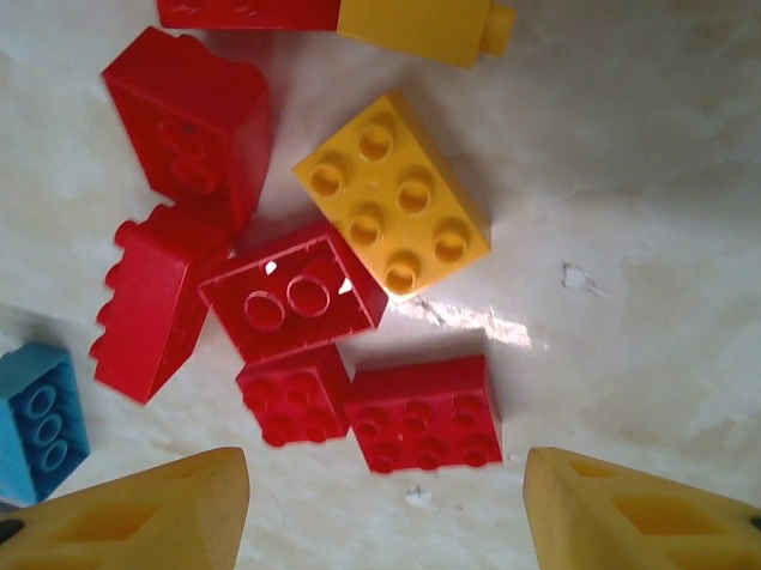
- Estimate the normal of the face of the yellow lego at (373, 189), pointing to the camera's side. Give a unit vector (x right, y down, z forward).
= x=-0.18, y=0.42, z=-0.89
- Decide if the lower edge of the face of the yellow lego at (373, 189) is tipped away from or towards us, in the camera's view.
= away
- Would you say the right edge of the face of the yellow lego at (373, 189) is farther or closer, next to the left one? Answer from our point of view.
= closer
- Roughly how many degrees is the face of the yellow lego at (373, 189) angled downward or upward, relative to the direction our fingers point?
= 0 degrees
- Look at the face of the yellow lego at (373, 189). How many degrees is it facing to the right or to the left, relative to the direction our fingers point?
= 10 degrees left
